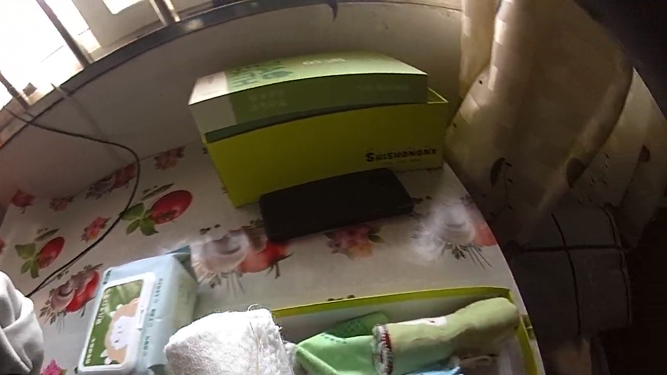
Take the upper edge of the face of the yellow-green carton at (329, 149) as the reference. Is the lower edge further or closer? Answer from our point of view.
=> further
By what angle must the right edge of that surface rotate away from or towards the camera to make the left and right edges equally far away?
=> turn it 18 degrees towards the camera
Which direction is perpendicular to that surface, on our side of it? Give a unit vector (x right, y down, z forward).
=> [0.26, 0.59, -0.76]
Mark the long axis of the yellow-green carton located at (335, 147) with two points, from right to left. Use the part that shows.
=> (455, 134) and (218, 177)
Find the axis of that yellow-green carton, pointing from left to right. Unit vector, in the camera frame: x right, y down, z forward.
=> [0.96, -0.23, 0.15]
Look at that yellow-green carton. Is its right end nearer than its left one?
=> no
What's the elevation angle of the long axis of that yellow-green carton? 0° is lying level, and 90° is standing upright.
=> 0 degrees
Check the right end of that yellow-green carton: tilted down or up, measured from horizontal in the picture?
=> up
